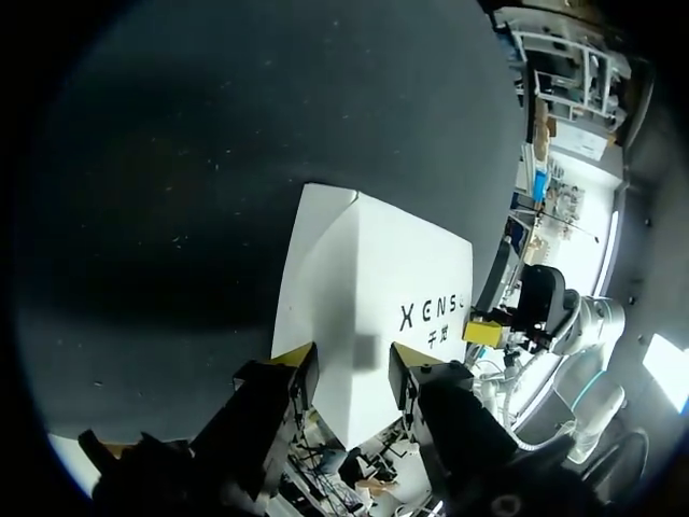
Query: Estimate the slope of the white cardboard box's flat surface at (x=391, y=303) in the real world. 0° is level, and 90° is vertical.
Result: 18°
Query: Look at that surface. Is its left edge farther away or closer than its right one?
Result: closer
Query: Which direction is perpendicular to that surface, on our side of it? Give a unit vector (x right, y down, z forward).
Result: (0.67, 0.03, -0.74)
